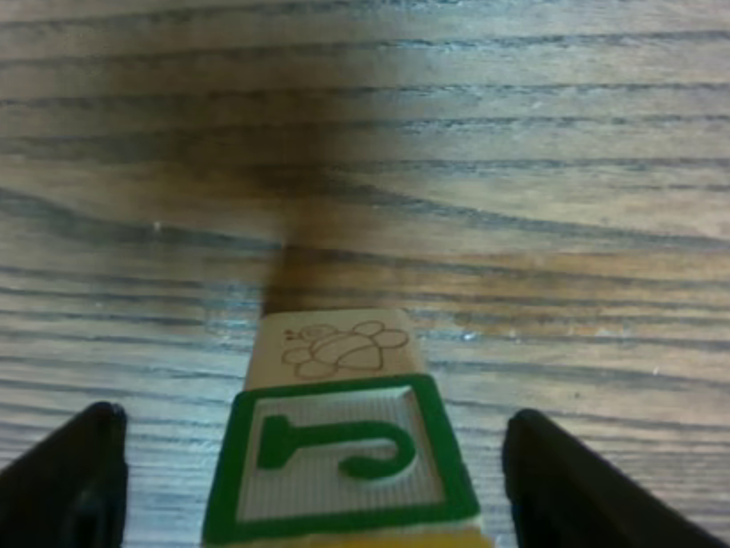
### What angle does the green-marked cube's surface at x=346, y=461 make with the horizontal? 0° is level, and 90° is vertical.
88°

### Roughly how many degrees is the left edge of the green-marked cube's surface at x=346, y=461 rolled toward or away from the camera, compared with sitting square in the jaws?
5° away from the camera

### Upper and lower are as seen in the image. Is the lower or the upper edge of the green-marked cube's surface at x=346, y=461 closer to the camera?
the lower edge

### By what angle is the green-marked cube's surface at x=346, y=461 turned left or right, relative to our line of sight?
7° left

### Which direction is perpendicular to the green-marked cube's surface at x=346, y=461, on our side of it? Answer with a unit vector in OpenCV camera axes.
[-0.07, -0.93, -0.37]

